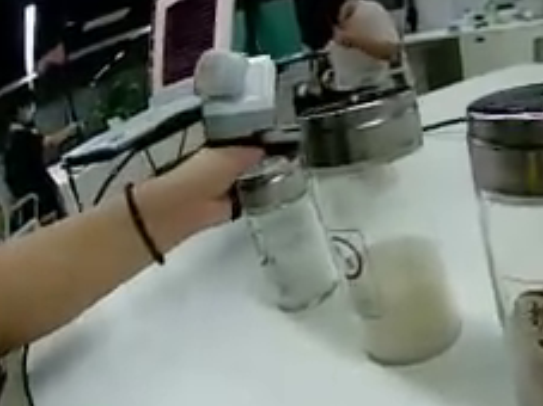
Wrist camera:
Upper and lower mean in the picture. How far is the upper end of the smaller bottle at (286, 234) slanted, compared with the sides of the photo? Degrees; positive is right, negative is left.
-18
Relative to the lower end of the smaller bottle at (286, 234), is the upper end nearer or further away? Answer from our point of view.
nearer
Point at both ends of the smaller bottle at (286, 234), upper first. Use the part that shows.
(265, 160) and (312, 306)
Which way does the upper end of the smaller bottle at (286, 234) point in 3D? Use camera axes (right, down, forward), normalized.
(-0.31, -0.92, -0.24)
